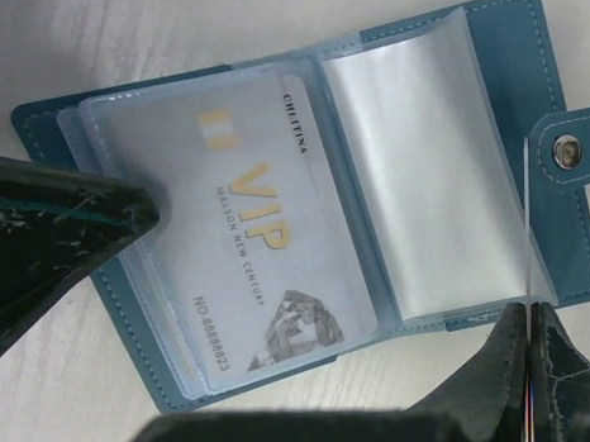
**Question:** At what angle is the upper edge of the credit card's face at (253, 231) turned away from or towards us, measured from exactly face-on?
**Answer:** 9° towards

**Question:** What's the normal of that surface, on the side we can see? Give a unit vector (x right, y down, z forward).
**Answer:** [-0.01, 0.14, -0.99]

